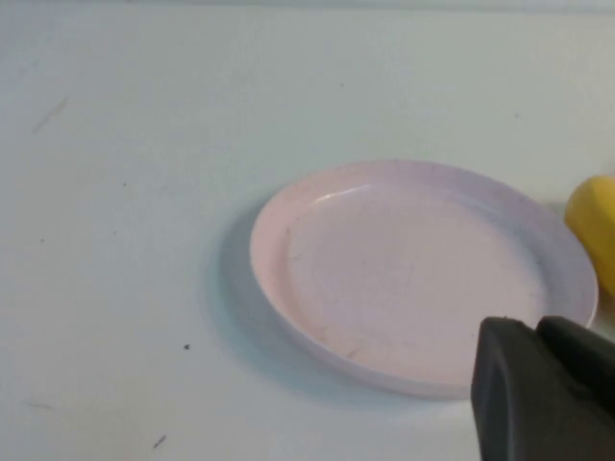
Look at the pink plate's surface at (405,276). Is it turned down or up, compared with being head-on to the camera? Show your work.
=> Normal (right, down, forward): (0.02, -0.77, -0.64)
Result: Up.
